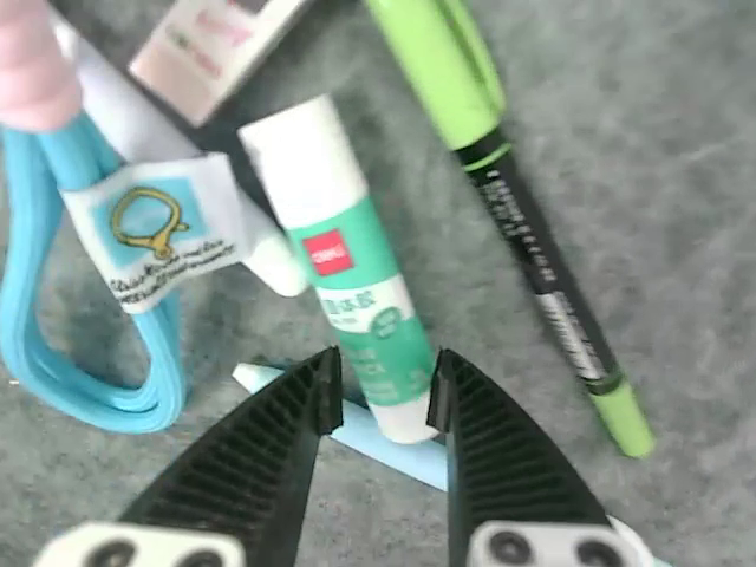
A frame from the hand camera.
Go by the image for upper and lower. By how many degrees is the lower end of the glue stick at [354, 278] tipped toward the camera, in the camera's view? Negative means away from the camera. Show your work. Ends: lower [424, 440]; upper [282, 111]
Axis, upper to lower (right, down, forward): (0.35, 0.85, 0.39)
Result: -24
